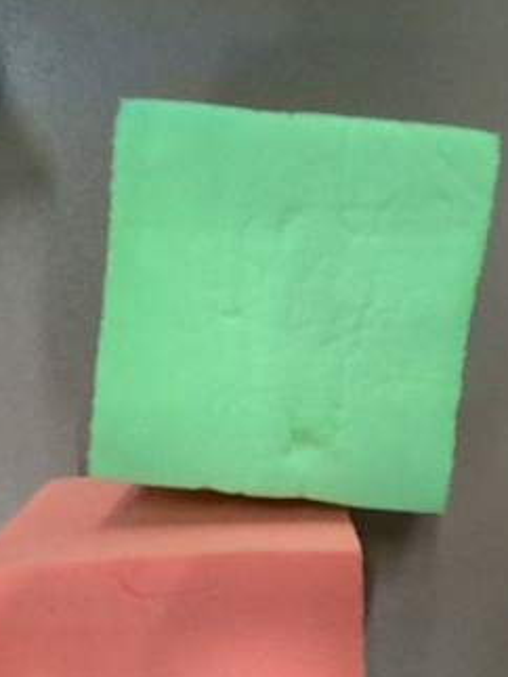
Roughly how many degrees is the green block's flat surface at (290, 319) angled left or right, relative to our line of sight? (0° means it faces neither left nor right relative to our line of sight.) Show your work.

Normal (right, down, forward): x=0.01, y=0.01, z=-1.00
Result: Right by 3 deg.

